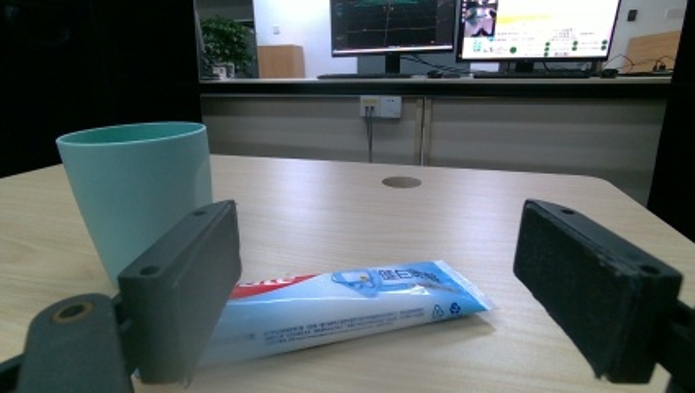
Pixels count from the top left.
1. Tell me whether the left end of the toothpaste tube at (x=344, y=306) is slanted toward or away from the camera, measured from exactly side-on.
Toward.
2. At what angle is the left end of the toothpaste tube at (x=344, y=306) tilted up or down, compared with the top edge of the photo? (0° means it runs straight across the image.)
Down by 10 degrees.
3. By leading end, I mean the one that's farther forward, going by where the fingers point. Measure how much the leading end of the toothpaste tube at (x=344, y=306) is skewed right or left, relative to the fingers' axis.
Right by 70 degrees.
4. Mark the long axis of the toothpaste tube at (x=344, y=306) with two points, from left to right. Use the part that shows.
(x=198, y=331) and (x=484, y=281)
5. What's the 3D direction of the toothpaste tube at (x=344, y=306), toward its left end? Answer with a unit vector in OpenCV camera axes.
(-0.93, 0.06, -0.35)
